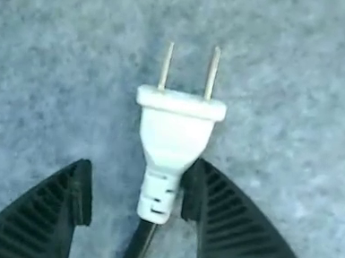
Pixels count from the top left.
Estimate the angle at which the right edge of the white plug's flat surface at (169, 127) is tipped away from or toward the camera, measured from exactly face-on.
0 deg
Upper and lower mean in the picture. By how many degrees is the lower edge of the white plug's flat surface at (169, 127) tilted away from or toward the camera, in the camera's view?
19 deg away from the camera
